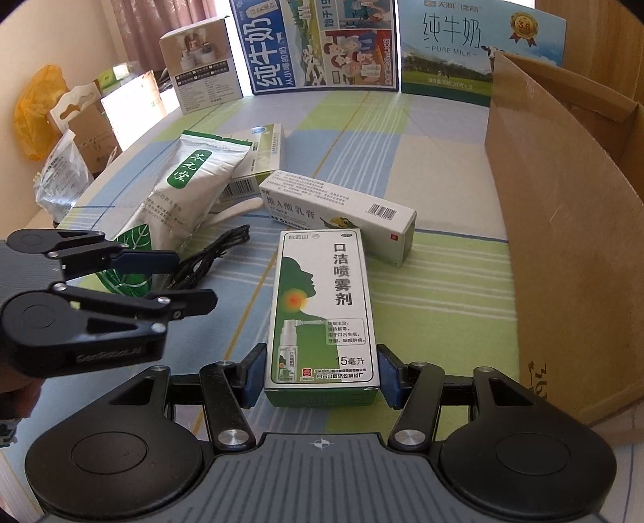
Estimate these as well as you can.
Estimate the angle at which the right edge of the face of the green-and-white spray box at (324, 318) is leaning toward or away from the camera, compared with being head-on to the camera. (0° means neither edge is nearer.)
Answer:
toward by 4 degrees
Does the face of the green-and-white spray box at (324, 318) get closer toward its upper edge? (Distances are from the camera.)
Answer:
no
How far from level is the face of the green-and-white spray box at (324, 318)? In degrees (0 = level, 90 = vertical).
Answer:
5 degrees
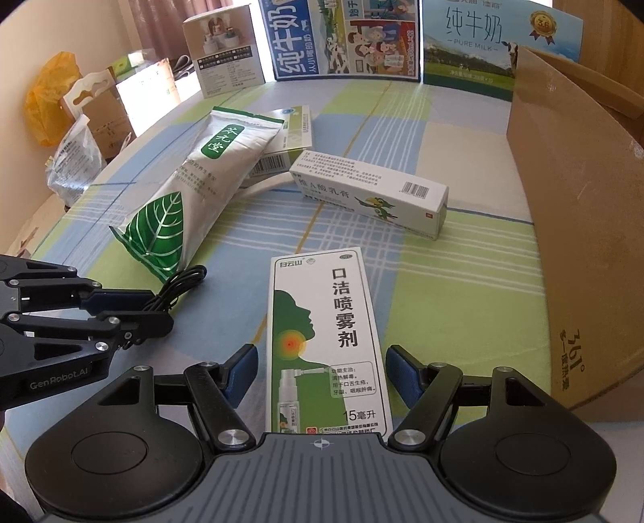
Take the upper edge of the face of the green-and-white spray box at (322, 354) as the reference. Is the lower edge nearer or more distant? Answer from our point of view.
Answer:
nearer
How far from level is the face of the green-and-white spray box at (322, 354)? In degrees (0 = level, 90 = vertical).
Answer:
12 degrees
